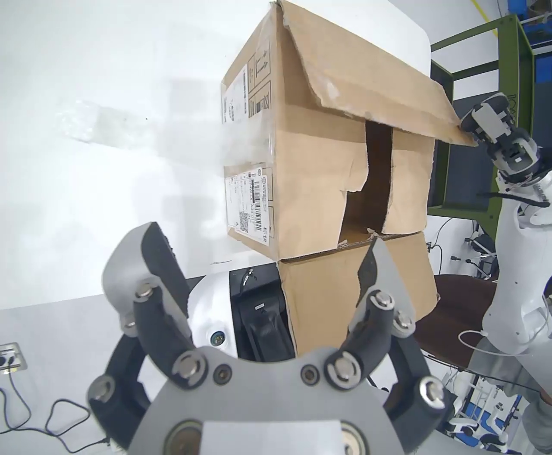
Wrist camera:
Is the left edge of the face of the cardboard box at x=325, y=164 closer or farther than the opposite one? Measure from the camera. closer
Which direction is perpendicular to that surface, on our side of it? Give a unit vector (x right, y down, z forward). (0.53, 0.15, -0.84)
